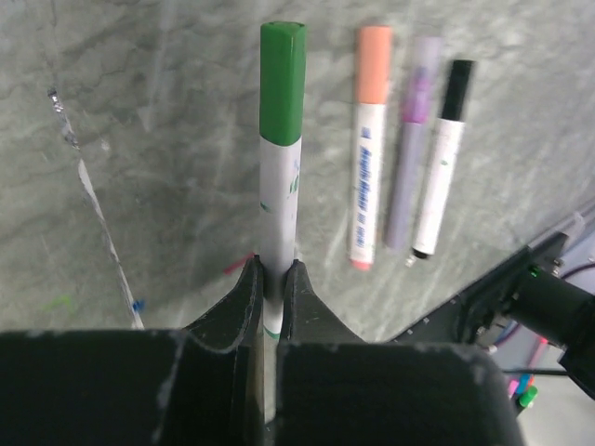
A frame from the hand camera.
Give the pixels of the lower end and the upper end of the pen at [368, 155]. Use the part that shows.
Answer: [360, 269] and [377, 26]
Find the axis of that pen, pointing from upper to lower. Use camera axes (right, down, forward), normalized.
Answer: [0.03, 0.86, 0.52]
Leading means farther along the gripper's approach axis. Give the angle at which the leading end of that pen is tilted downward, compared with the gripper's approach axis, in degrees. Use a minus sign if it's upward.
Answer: -71
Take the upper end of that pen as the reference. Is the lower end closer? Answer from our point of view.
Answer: no
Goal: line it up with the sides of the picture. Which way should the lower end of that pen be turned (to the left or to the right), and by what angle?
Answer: turn it 4 deg to the right
